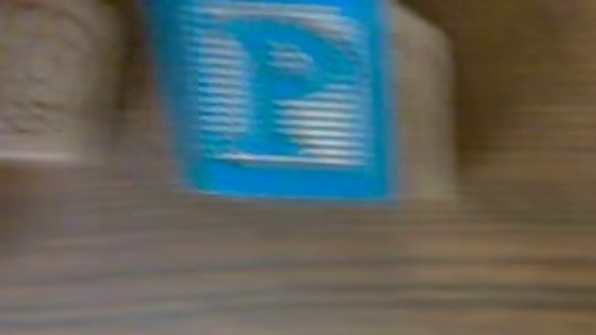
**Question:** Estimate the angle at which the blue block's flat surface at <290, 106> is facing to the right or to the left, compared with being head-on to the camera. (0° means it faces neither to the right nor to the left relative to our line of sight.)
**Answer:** to the left by 27°

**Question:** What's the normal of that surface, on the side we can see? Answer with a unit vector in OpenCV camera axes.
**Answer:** x=-0.45, y=0.01, z=-0.89

